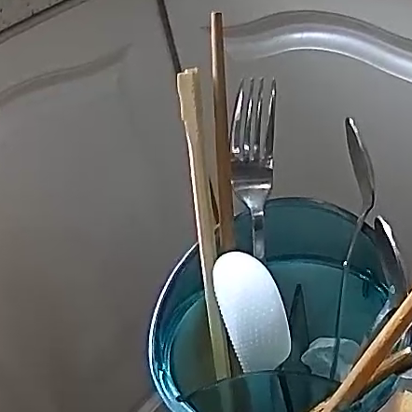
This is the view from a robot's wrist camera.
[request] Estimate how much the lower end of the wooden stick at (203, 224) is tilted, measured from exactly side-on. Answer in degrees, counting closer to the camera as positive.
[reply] -6
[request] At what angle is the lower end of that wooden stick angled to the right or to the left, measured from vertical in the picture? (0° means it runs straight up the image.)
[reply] 6° right
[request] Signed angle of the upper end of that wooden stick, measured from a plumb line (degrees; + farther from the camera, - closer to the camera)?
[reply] 27
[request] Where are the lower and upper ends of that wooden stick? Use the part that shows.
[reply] (222, 380) and (188, 68)
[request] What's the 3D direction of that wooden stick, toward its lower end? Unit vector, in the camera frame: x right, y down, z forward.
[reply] x=0.11, y=0.99, z=0.07
